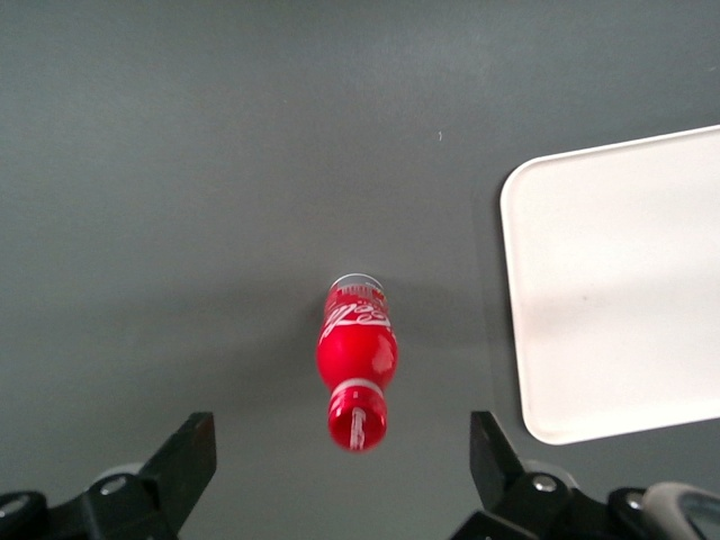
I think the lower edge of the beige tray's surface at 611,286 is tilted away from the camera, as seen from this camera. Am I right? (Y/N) Y
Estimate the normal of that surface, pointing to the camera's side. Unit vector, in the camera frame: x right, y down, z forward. (0.01, 0.22, -0.98)
